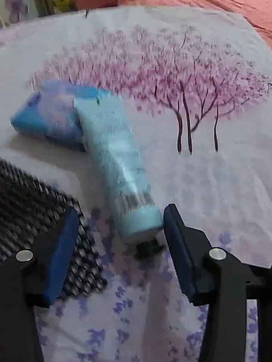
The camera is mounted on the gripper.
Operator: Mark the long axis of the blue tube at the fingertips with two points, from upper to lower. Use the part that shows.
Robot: (92, 92) and (148, 240)
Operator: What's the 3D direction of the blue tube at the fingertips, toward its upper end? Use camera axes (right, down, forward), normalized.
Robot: (-0.34, -0.85, 0.40)
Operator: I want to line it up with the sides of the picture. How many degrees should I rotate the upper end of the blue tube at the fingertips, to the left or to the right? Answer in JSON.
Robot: {"turn": "right", "degrees": 21}
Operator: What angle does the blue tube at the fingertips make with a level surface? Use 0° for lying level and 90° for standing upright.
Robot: 4°
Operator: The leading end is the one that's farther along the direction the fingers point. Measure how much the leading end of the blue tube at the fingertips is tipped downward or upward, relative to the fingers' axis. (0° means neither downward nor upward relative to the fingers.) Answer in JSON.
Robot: {"direction": "up", "degrees": 42}
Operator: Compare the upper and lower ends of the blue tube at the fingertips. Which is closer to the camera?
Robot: lower
